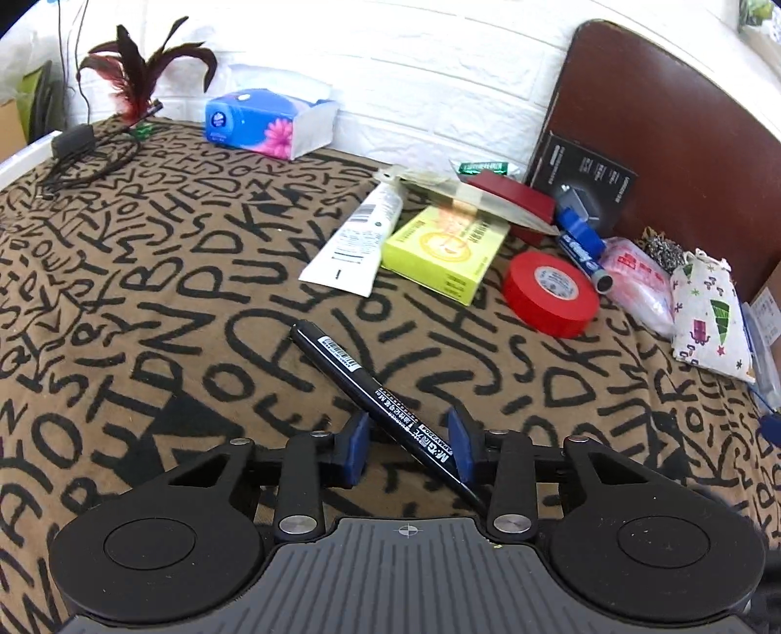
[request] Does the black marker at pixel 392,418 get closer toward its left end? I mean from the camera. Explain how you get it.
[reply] Ends: left 297,321; right 490,509
Axis, right to left (right, down, forward): (-0.68, -0.57, 0.47)
Result: No
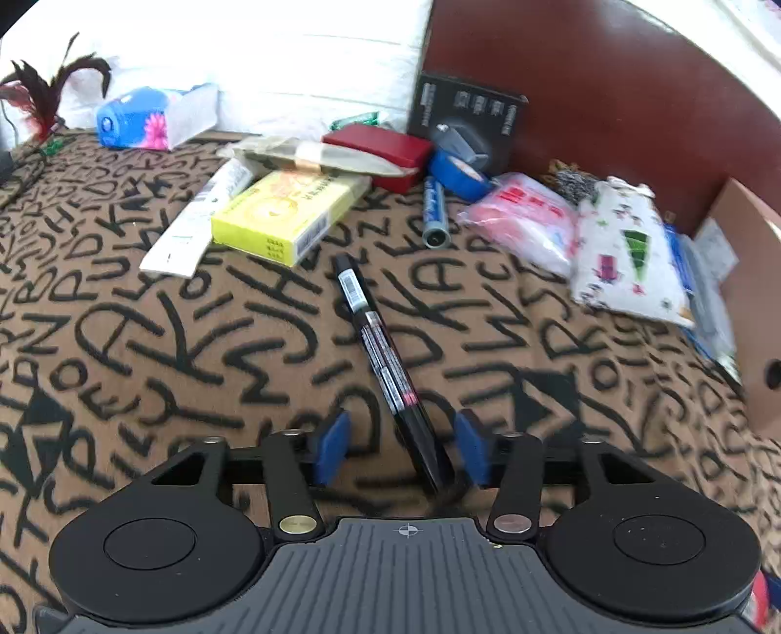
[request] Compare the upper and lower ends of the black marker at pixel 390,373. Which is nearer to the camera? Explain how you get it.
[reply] Ends: upper 340,253; lower 442,490
Axis, lower to upper (right, down, forward): (-0.36, -0.77, 0.53)
Result: The lower end
